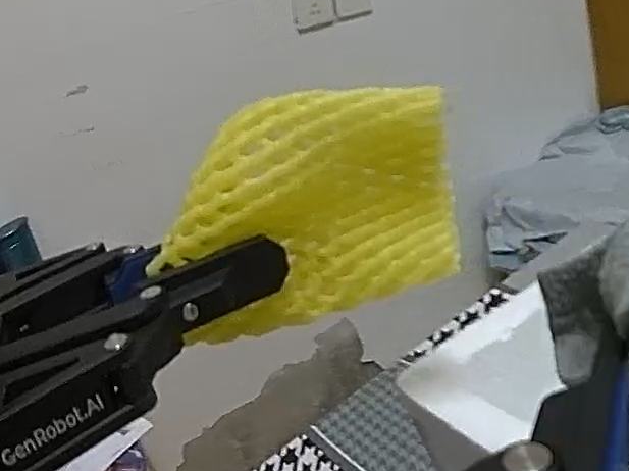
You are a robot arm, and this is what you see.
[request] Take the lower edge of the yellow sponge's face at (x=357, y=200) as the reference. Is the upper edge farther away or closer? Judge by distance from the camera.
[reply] closer
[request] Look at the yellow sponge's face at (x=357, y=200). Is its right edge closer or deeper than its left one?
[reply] deeper
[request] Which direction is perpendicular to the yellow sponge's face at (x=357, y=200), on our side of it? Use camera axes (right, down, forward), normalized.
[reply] (0.17, 0.27, -0.95)
